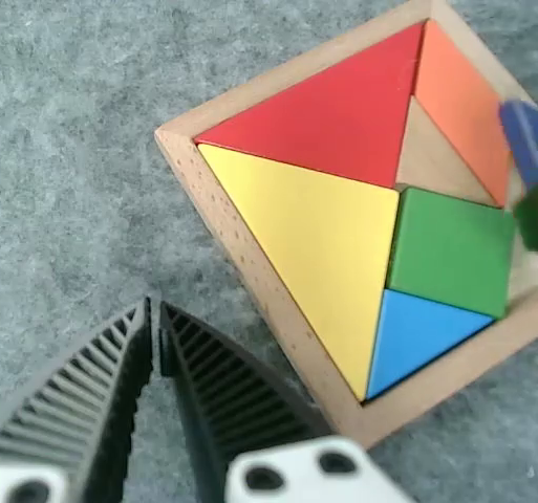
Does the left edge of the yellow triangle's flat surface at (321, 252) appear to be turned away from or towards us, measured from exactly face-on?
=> towards
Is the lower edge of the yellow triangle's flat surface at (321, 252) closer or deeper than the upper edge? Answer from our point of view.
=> closer
